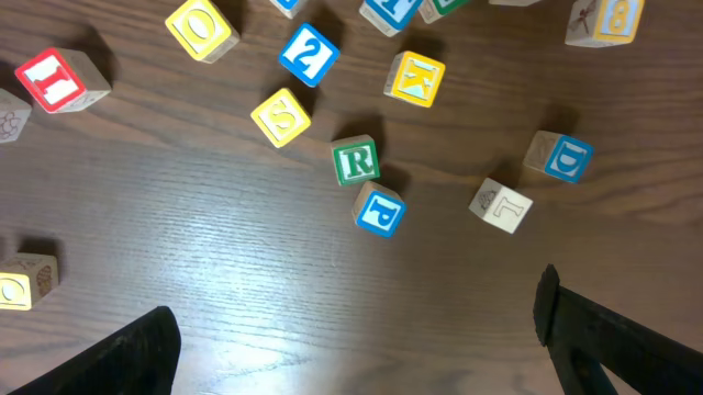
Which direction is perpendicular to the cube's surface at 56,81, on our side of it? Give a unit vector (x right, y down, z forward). (0.14, 0.33, -0.93)
